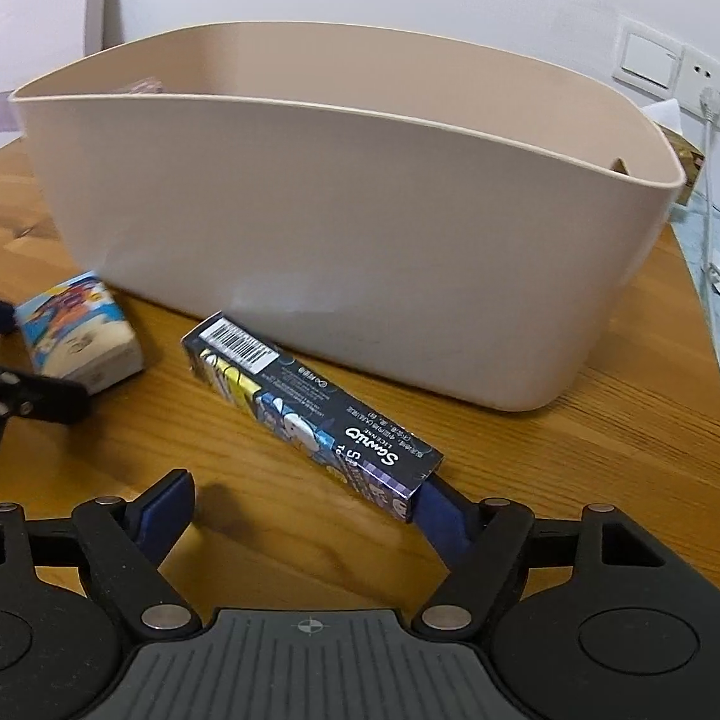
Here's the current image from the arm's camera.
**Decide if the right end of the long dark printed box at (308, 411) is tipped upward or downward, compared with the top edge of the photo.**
Downward.

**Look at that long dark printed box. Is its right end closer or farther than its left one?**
Closer.

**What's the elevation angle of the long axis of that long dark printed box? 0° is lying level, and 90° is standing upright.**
2 degrees.

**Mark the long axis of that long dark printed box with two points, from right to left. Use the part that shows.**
(427, 493) and (191, 327)

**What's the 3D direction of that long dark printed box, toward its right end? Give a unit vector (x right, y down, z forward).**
[0.79, 0.47, -0.39]

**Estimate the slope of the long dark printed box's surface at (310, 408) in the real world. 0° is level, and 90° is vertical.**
4 degrees.

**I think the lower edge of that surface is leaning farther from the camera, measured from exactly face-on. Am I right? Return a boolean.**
False

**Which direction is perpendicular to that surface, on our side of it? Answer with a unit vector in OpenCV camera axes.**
[0.03, -0.66, -0.75]

